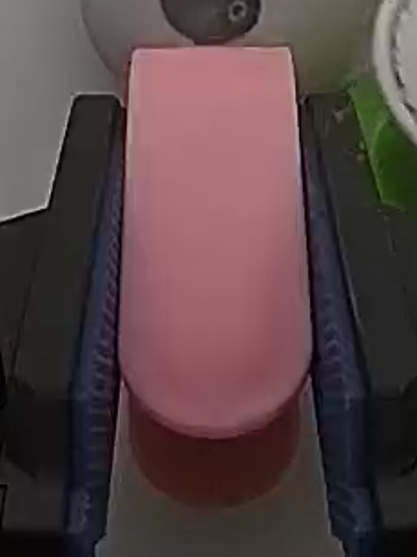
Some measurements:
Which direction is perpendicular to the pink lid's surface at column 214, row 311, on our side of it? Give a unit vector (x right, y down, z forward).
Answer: (0.17, -0.09, -0.98)
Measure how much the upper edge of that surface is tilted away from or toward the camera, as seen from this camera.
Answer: 3 degrees away
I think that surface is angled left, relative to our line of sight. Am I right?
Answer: no
